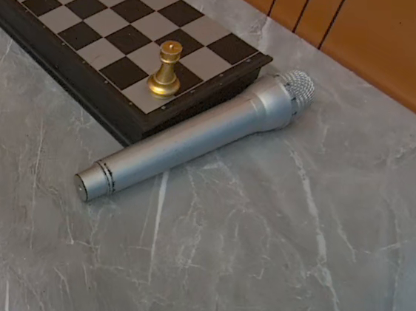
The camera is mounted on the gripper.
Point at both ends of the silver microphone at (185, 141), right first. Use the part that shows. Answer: (313, 82) and (78, 190)
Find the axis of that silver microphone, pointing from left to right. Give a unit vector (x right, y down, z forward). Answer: (0.79, -0.36, 0.50)
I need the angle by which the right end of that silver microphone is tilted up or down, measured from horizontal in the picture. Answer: up by 24°
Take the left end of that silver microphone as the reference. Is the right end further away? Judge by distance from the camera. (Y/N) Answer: Y
